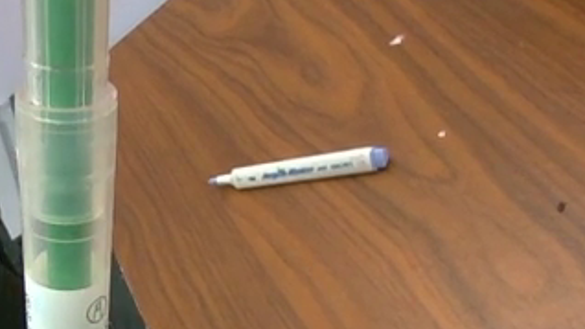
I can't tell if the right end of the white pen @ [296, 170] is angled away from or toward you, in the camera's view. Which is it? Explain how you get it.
Ends: right [389, 157]; left [210, 182]
Axis, left to right (right, down, forward): (0.89, -0.10, -0.44)
Result: Toward
